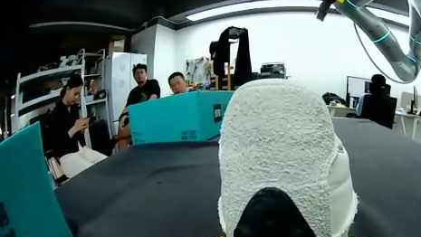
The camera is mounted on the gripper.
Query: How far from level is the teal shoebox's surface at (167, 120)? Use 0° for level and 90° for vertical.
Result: 90°
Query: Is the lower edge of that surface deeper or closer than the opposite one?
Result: deeper
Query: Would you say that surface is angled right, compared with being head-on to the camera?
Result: no
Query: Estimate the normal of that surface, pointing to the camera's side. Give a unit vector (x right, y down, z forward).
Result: x=-0.45, y=0.13, z=-0.88
